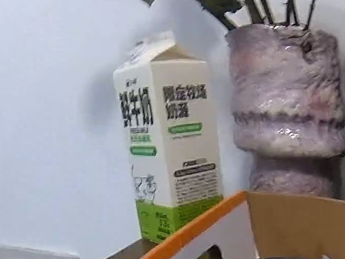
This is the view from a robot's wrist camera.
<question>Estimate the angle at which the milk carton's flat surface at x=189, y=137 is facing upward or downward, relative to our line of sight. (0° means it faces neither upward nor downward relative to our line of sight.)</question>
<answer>0°.</answer>
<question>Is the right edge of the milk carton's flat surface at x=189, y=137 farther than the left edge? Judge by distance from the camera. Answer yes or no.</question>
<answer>Yes.</answer>
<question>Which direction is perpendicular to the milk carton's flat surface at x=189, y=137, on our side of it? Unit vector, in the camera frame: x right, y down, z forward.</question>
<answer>[0.58, -0.02, -0.81]</answer>
